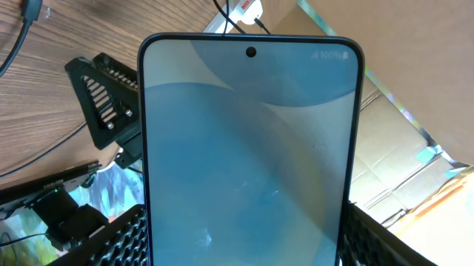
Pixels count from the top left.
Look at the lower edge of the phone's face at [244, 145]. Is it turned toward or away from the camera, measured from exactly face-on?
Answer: Away.
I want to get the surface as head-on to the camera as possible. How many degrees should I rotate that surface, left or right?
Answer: 0 deg.
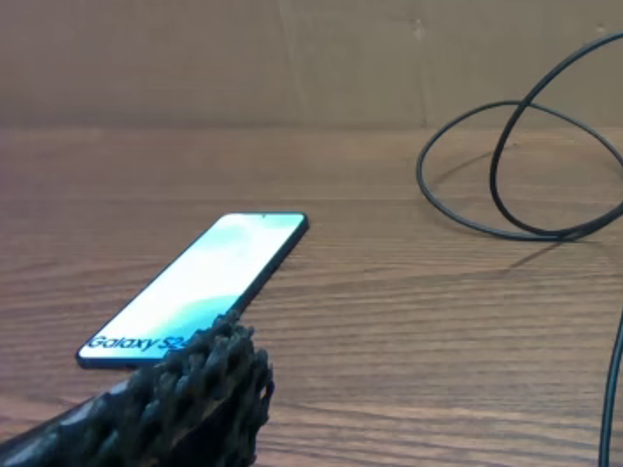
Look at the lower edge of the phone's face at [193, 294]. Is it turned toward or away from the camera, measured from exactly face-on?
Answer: Toward.
